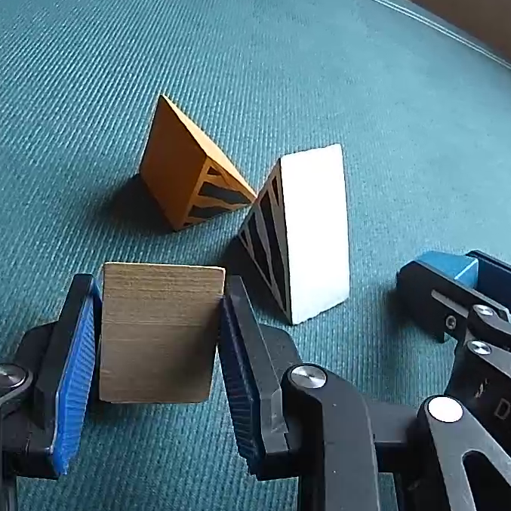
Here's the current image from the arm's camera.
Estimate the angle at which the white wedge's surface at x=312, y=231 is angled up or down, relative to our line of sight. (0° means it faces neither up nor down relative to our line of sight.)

13 degrees down

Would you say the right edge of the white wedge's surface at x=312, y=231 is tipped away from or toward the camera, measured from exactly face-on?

Away from the camera

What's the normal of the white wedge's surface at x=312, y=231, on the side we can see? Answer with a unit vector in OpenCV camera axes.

(0.60, 0.21, -0.77)

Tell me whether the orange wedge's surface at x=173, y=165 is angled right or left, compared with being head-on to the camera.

Left

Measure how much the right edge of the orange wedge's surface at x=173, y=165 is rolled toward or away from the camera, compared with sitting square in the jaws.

59 degrees toward the camera

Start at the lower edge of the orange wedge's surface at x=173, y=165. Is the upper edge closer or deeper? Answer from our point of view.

Closer

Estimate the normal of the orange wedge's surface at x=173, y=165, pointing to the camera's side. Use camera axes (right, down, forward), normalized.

(-0.74, 0.33, -0.58)

